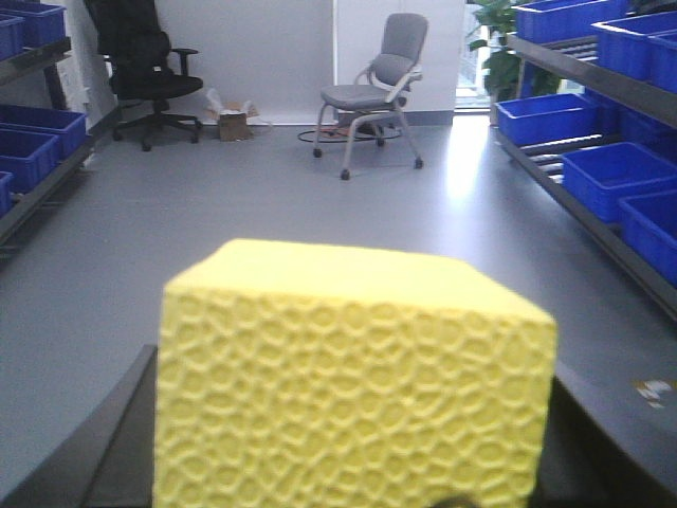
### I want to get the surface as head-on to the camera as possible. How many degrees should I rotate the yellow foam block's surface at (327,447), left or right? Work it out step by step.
Normal (right, down, forward): x=0.04, y=0.20, z=-0.98
Result: turn it 2 deg left

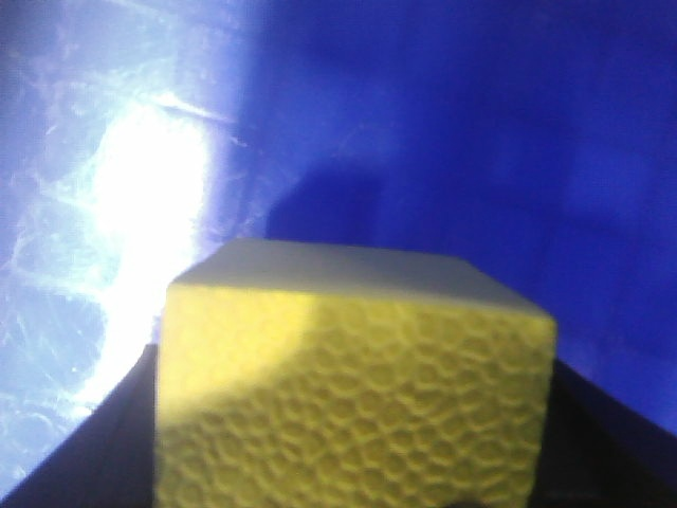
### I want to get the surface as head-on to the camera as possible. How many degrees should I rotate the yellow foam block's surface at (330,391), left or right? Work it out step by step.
Normal (right, down, forward): x=0.06, y=0.04, z=-1.00
Result: turn it 3 deg left

